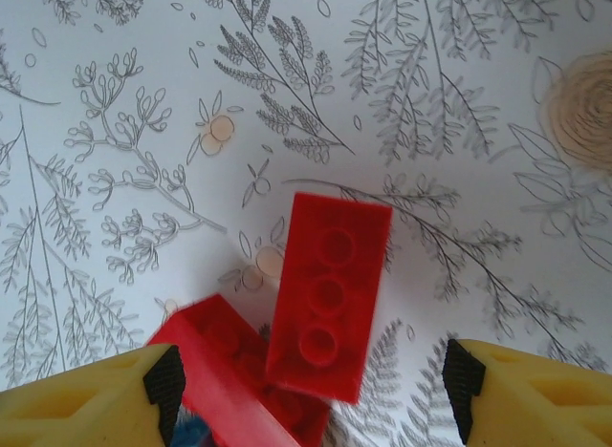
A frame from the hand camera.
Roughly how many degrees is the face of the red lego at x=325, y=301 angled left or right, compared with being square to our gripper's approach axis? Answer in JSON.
{"direction": "left", "degrees": 10}

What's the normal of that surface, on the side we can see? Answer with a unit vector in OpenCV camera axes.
[-0.17, 0.03, -0.99]

